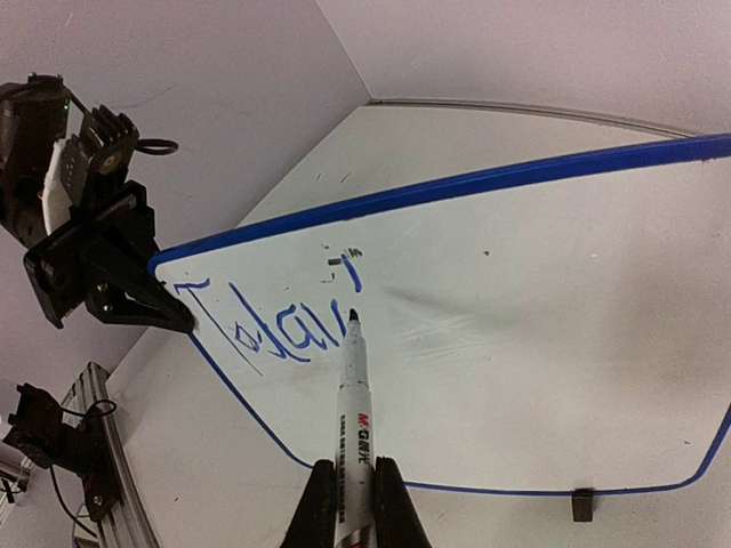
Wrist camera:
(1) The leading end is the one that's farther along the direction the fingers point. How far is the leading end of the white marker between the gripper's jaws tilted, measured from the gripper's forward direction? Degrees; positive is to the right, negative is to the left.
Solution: 0
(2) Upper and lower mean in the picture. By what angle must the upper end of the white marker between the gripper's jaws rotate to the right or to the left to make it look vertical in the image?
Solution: turn it right by 1 degree
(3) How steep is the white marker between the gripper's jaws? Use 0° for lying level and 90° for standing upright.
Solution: 14 degrees
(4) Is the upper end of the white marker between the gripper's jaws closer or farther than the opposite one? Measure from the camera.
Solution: farther
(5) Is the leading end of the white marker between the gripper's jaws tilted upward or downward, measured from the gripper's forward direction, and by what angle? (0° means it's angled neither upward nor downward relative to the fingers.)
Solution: up by 5 degrees
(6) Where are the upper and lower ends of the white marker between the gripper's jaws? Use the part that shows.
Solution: (353, 309) and (355, 547)
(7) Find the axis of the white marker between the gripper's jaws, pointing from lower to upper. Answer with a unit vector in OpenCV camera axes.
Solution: [-0.03, -0.52, 0.85]
